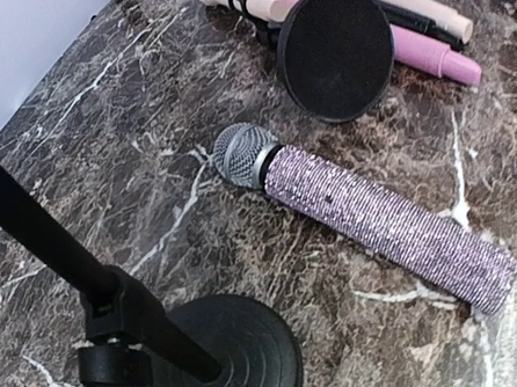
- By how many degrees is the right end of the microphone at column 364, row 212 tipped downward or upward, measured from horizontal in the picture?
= Downward by 28 deg
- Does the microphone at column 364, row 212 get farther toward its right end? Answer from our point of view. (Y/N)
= N
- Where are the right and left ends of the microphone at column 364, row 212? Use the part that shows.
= column 508, row 294 and column 215, row 140
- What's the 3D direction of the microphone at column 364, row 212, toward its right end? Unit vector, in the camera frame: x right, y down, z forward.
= x=0.78, y=0.41, z=-0.47
